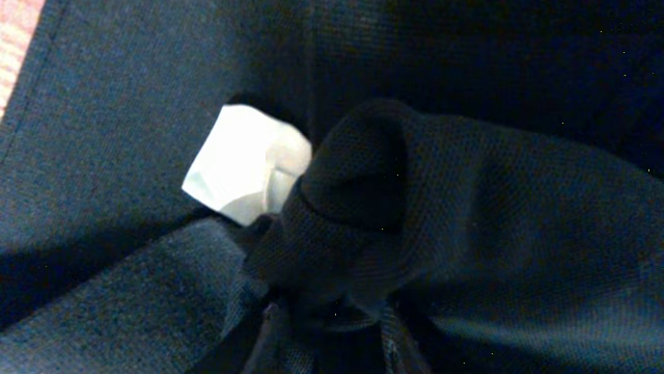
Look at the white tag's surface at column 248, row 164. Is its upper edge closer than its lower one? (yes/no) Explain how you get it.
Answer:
Normal (right, down, forward): [-0.04, 0.35, -0.94]
Result: yes
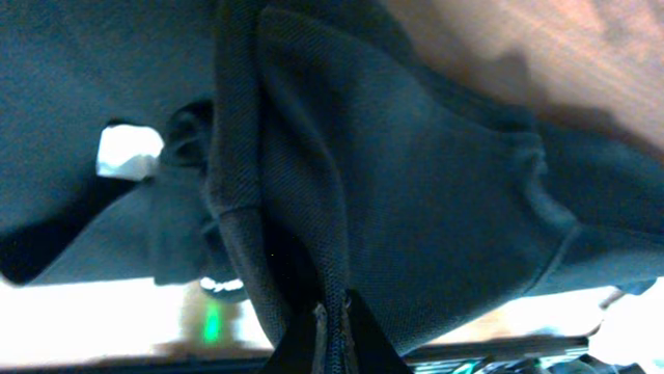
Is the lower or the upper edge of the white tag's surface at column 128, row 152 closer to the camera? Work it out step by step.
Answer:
Normal (right, down, forward): [0.27, 0.63, -0.73]
Result: upper
